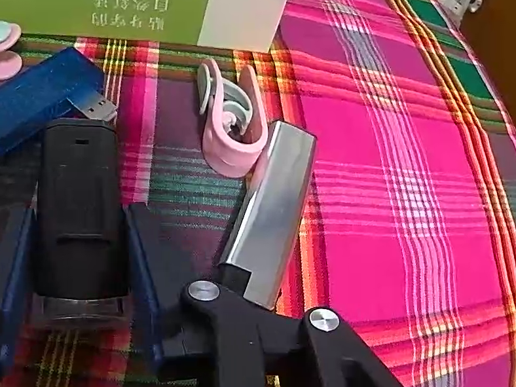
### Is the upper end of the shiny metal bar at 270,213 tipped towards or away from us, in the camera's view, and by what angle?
35° away

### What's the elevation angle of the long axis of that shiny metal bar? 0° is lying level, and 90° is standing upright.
0°

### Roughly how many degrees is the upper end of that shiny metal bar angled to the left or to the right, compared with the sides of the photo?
18° right

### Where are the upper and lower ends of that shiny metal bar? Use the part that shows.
295,124 and 239,300

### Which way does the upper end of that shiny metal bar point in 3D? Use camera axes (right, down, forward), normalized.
x=0.26, y=-0.78, z=0.58

